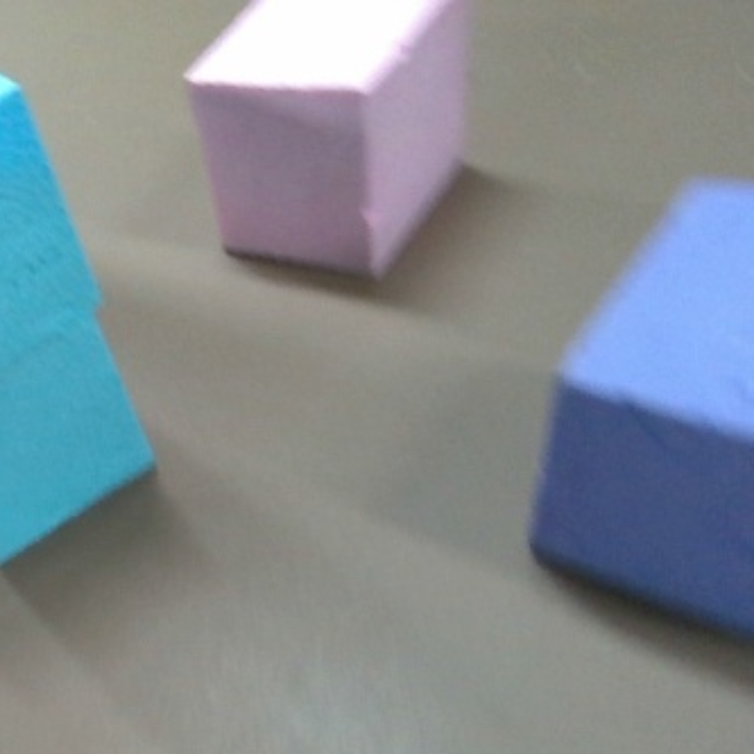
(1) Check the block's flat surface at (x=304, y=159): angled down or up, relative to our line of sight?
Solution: down
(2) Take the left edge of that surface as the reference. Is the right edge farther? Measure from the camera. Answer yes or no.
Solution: no
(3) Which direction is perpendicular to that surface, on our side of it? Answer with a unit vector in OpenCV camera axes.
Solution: [-0.45, 0.66, -0.60]
